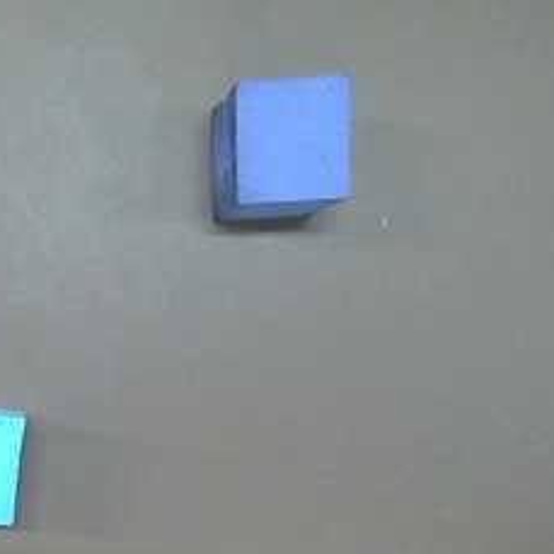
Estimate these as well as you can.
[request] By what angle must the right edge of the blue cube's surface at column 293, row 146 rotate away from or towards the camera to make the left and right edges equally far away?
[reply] turn it towards the camera by 12°
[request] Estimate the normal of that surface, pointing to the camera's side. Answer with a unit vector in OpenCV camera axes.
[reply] x=0.20, y=-0.06, z=-0.98
